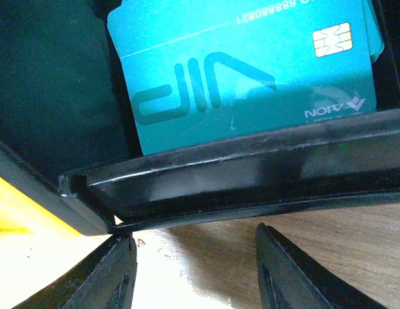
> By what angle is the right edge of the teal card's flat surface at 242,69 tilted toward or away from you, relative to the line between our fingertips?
12° toward
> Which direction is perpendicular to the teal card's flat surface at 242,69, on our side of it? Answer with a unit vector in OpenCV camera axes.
(-0.19, 0.13, -0.97)
